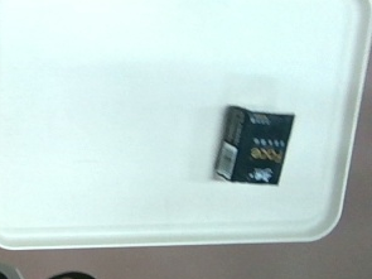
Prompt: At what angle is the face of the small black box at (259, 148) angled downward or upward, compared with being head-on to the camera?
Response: downward by 20°

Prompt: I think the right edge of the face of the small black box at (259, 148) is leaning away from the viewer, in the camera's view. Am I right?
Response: yes

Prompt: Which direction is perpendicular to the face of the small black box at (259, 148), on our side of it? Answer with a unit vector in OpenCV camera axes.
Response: [0.43, 0.29, -0.86]

